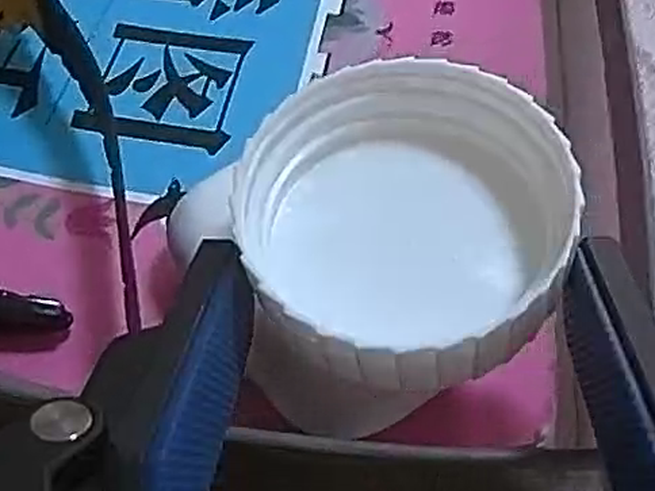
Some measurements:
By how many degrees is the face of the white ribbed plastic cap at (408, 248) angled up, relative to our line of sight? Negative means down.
29

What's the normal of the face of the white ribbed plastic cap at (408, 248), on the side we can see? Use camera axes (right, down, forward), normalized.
(-0.07, -0.49, -0.87)

